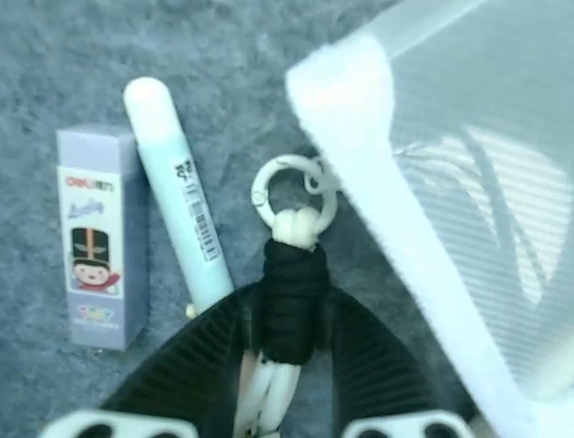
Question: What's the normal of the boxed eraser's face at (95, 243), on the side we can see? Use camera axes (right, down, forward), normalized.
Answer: (-0.08, 0.33, -0.94)

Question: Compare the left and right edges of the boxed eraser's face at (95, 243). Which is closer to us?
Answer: The right edge

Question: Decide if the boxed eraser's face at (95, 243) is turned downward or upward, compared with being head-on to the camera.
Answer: Downward

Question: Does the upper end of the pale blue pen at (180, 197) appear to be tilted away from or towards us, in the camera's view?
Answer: Towards us

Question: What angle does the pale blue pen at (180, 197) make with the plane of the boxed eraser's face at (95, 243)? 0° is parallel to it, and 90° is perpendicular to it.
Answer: 1°

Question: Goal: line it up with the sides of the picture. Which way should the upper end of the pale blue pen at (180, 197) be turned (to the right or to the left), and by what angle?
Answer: Turn it to the right by 18°

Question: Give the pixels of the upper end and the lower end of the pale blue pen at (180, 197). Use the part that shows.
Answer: (141, 77) and (215, 309)

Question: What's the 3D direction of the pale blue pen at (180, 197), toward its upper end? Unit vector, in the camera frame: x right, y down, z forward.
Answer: (-0.22, -0.93, -0.29)

